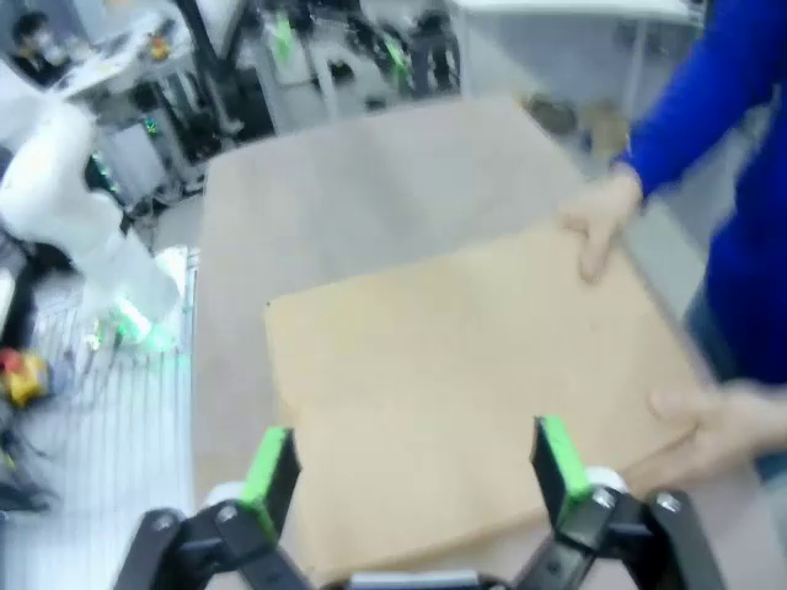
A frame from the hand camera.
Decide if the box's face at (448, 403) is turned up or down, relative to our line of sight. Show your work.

Normal (right, down, forward): (-0.08, -0.60, -0.80)
Result: up

